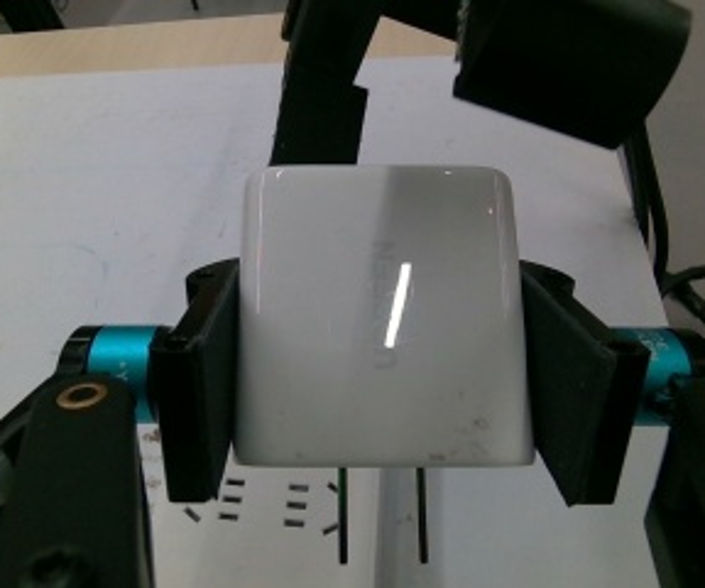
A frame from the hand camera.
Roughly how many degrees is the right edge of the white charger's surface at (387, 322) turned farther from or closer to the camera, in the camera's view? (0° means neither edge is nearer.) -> 6 deg farther
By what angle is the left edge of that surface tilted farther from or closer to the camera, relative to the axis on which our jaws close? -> 1 deg farther
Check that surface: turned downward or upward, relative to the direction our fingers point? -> up
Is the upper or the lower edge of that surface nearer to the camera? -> lower
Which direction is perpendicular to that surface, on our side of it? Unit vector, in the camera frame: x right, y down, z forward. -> [0.04, -0.20, -0.98]
